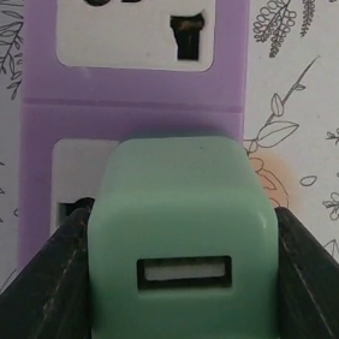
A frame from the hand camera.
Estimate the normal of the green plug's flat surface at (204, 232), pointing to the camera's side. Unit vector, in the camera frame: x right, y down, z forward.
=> x=0.02, y=0.35, z=-0.94
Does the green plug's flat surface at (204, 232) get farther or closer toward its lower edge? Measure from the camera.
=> Farther.
